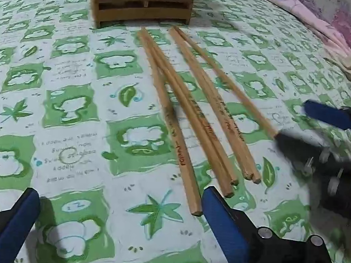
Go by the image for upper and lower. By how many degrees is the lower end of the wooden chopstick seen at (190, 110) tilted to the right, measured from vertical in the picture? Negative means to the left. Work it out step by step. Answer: Ends: lower (230, 196); upper (141, 28)
Result: 28
